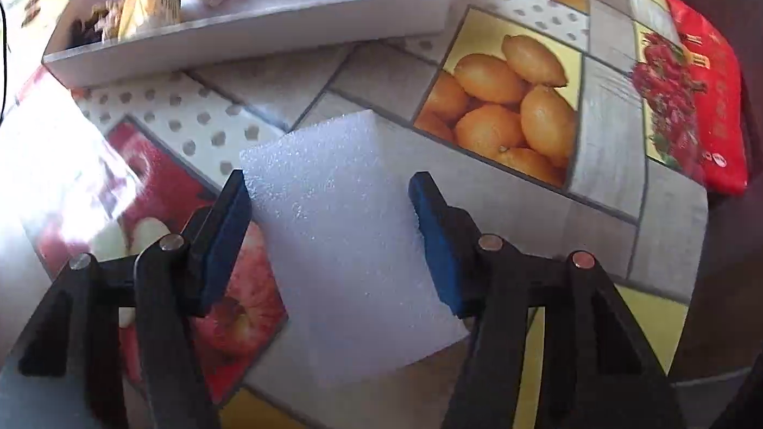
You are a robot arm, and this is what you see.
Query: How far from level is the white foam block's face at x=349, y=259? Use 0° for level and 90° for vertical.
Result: 8°
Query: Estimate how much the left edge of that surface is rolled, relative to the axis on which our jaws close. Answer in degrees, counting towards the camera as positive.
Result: -6
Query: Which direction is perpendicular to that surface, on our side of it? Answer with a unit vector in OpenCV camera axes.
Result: [0.05, -0.12, -0.99]
